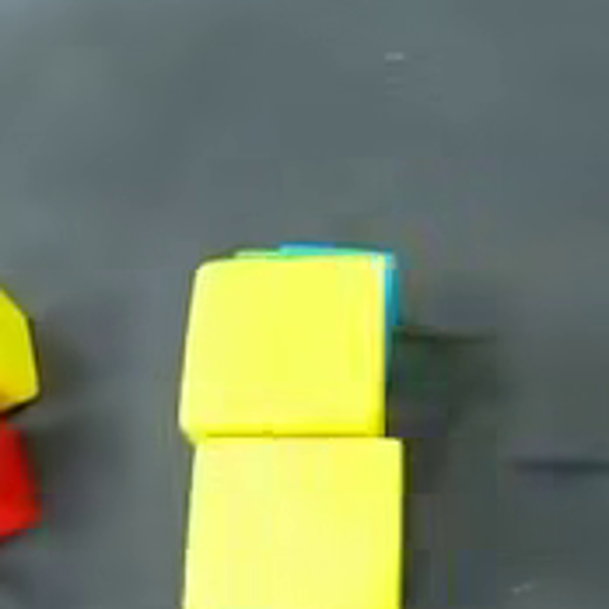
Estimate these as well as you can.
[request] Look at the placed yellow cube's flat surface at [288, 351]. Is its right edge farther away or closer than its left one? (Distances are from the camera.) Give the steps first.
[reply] Normal (right, down, forward): x=-0.15, y=-0.47, z=-0.87
Result: Closer
